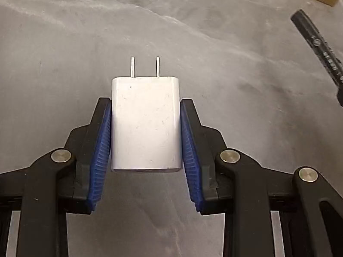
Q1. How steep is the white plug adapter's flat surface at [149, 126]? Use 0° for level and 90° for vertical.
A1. 15°

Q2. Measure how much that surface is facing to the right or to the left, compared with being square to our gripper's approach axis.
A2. 0°

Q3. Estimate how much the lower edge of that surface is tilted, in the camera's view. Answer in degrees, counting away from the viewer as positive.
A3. -5

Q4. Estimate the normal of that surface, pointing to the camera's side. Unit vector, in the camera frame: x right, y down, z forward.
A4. [0.11, -0.09, -0.99]

